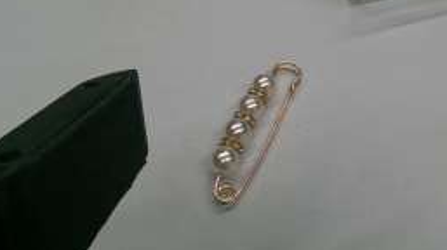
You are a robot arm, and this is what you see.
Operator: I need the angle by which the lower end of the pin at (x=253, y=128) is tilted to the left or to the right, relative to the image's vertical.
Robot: to the left by 26°
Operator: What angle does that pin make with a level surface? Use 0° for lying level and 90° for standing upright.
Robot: 2°
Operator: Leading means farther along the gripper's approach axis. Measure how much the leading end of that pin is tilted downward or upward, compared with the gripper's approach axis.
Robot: upward by 32°
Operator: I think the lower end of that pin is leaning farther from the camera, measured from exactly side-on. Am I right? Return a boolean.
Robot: false
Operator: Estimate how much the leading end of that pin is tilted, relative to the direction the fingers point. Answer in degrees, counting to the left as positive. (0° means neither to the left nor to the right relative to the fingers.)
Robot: -21
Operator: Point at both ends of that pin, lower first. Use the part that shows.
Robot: (x=217, y=201) and (x=287, y=59)
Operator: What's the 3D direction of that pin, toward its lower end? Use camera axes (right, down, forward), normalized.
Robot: [-0.42, 0.78, -0.46]
